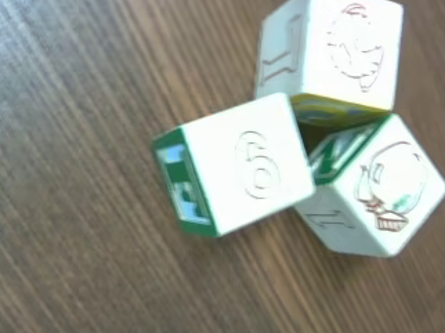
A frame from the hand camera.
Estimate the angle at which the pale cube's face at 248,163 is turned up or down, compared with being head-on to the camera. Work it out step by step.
Normal (right, down, forward): x=0.37, y=-0.09, z=-0.93
Result: 6° up

